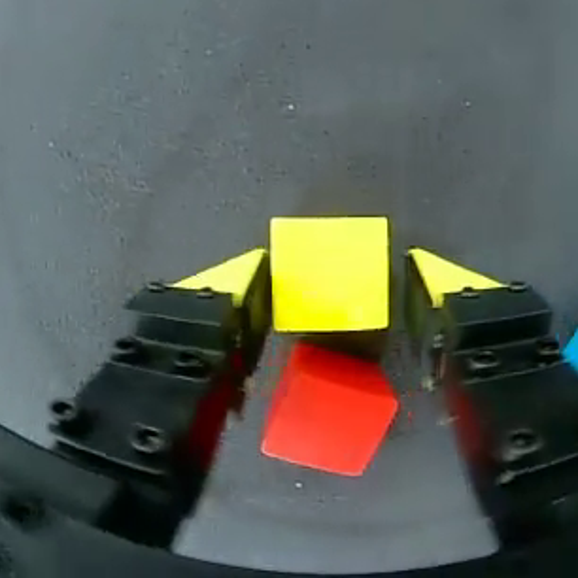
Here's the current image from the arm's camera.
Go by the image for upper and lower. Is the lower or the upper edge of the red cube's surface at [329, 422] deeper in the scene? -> lower
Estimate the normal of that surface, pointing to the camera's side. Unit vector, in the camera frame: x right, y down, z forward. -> [-0.06, 0.18, -0.98]
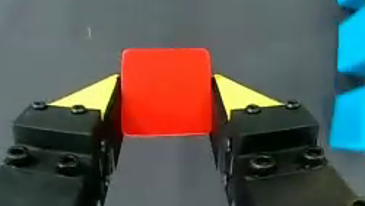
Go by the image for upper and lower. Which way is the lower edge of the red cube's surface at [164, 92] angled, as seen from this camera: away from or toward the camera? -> toward
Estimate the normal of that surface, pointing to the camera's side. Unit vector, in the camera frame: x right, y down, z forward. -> [0.06, -0.11, -0.99]
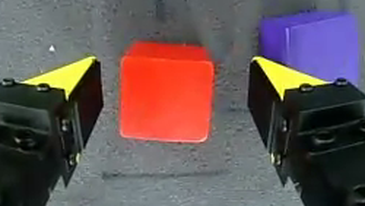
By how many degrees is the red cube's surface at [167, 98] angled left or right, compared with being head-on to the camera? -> 3° left
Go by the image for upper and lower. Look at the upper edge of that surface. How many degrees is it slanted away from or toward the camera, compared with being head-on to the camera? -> 20° toward
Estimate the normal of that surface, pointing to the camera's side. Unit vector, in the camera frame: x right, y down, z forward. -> [-0.01, 0.36, -0.93]
